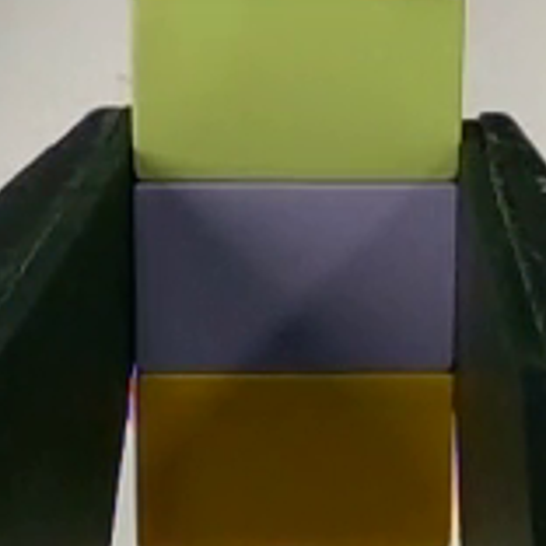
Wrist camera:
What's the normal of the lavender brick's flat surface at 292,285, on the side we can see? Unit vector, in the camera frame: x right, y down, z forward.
(-0.03, 0.32, -0.95)

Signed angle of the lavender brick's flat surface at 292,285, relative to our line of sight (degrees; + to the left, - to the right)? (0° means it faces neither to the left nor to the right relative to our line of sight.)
1

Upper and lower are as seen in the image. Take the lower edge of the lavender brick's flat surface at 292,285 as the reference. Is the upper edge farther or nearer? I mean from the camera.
nearer

